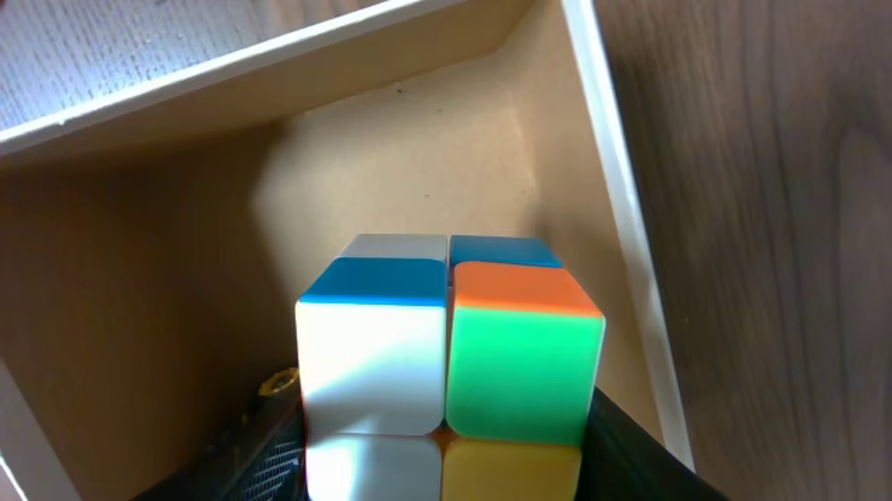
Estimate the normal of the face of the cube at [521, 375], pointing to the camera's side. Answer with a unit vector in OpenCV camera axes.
x=-0.03, y=0.24, z=-0.97
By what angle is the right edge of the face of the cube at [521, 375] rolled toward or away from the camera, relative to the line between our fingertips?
Toward by 2°
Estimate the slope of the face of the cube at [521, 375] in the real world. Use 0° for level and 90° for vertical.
4°
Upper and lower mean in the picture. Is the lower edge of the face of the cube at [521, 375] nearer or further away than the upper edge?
Further away
